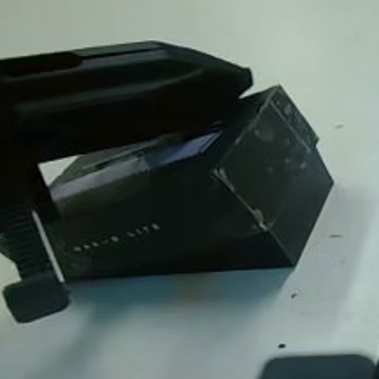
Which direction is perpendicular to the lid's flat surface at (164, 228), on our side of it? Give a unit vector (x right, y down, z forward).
[-0.46, 0.60, -0.65]
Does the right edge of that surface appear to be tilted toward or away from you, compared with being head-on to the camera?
toward
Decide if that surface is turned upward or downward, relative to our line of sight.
down
